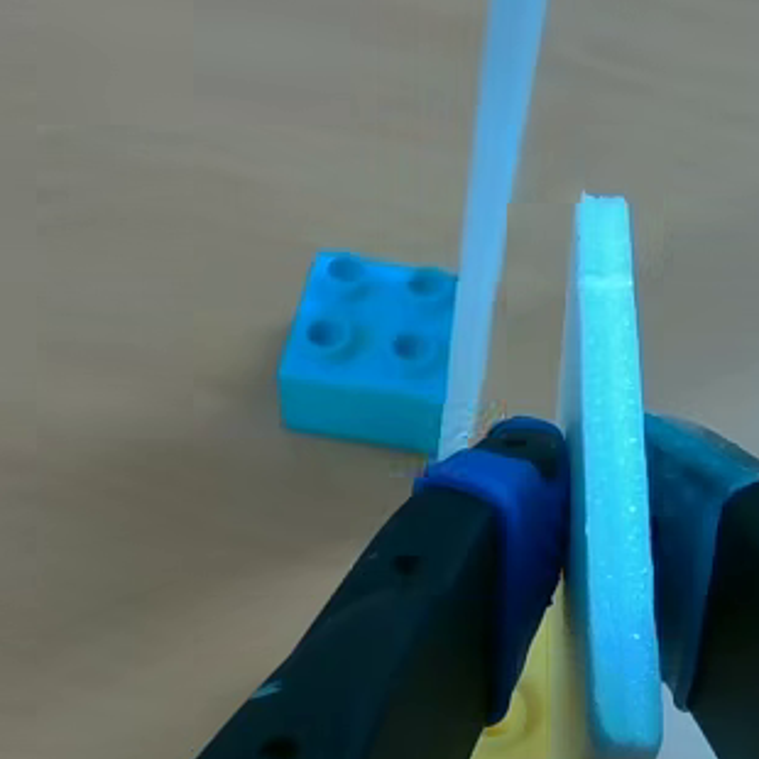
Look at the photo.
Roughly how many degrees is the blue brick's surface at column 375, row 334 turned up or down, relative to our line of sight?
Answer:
33 degrees up
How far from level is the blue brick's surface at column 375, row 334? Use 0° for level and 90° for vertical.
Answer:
5 degrees
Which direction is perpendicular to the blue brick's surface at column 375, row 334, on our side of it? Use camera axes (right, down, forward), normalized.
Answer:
x=-0.02, y=-0.51, z=-0.86
